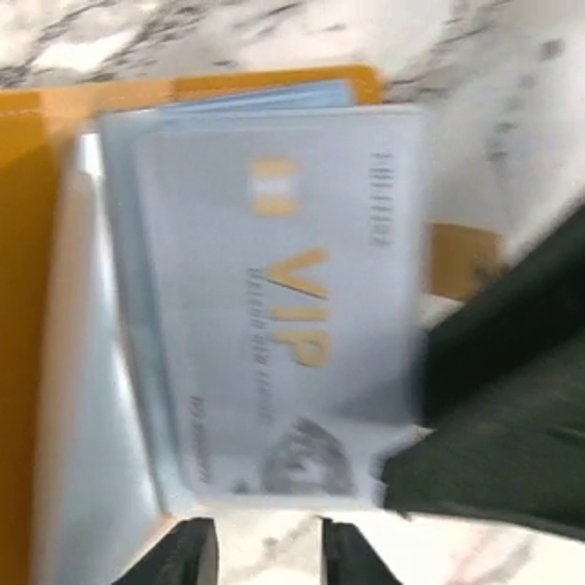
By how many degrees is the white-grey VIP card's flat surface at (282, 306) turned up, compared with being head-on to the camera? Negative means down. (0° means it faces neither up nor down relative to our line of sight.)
-18

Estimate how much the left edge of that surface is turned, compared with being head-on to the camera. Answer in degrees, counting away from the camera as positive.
7

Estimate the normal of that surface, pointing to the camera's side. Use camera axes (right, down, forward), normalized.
(-0.10, 0.29, -0.95)

